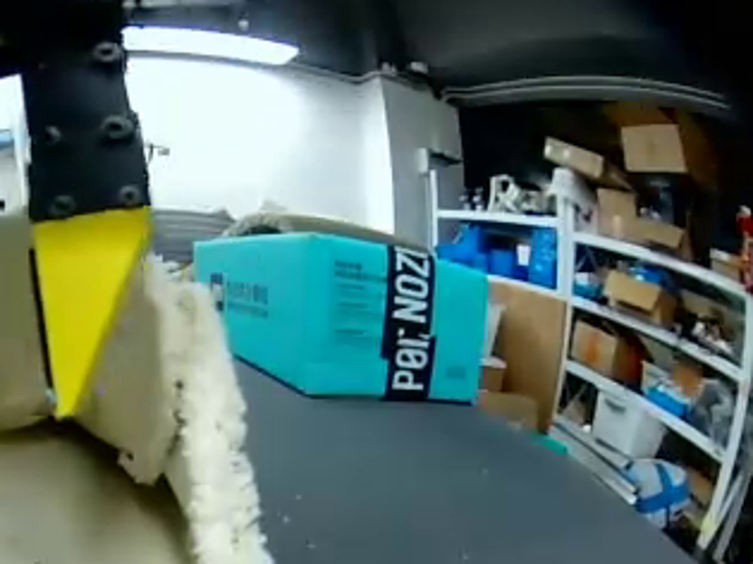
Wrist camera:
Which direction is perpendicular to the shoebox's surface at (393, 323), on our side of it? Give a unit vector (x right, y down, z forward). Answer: (0.58, 0.08, -0.81)
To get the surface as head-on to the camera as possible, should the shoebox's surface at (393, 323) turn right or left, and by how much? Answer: turn it left by 38°
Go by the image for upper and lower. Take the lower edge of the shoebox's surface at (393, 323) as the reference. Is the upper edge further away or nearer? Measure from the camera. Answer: nearer
